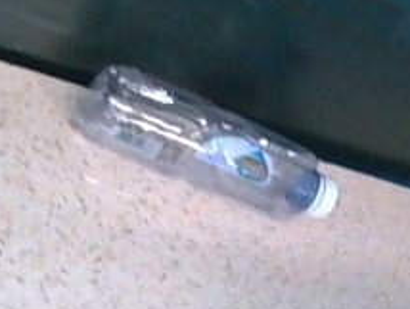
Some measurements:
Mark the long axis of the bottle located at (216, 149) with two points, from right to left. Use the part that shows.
(335, 203) and (86, 91)

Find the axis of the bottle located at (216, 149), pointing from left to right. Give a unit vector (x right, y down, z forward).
x=0.82, y=0.38, z=0.43

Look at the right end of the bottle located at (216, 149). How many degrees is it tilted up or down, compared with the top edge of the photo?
24 degrees down

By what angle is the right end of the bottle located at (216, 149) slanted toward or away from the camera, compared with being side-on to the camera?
27 degrees away from the camera

